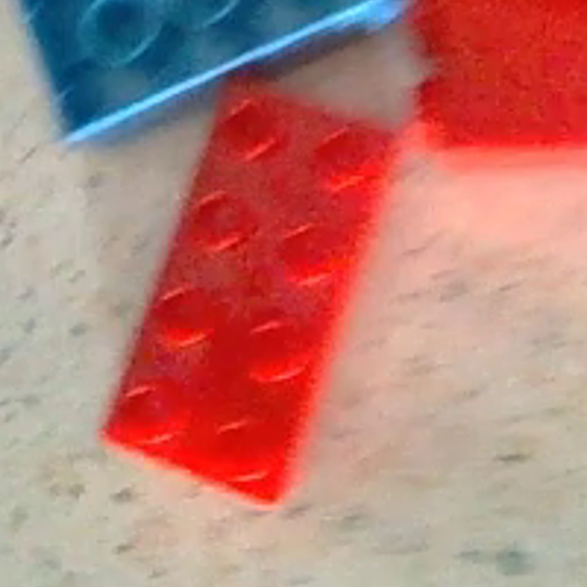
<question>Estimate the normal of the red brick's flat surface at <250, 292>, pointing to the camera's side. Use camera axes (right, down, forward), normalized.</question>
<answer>x=-0.13, y=-0.05, z=-0.99</answer>
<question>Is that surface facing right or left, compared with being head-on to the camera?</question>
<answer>left</answer>
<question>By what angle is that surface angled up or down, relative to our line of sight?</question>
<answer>3 degrees up</answer>
